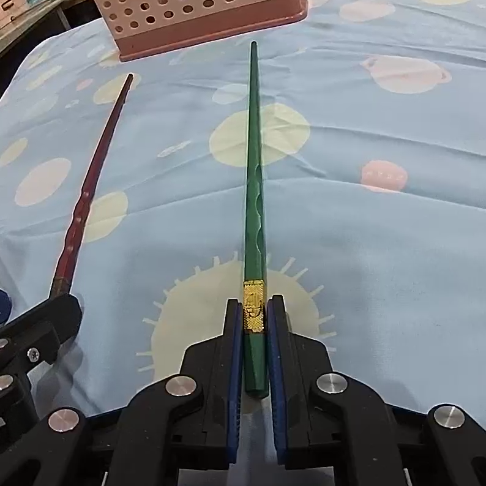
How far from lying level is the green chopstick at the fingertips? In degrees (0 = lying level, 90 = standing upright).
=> 1°
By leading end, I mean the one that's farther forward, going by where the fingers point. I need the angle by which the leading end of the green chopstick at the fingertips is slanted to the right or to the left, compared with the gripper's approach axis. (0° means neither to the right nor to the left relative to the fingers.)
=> 0°
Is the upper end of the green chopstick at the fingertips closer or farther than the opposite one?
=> Farther
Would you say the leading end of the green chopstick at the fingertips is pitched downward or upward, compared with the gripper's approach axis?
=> Up
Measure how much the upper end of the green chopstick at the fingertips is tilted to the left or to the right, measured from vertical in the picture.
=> 0°
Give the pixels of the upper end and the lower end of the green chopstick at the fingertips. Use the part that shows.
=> (253, 41) and (255, 398)
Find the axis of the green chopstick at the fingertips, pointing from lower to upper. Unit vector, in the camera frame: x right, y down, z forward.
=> x=0.02, y=-0.79, z=0.61
